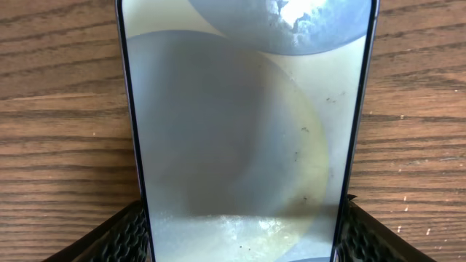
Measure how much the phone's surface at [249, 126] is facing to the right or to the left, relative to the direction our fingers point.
1 degree to the left
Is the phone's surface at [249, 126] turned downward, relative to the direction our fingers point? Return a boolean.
false
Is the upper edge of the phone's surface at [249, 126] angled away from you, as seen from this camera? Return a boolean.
false
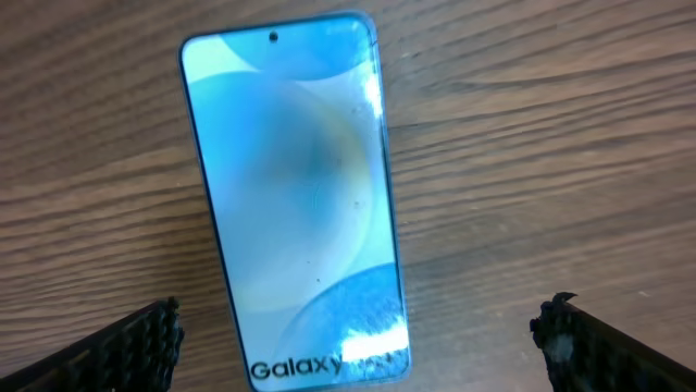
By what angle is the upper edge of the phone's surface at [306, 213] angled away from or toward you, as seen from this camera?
14 degrees toward me
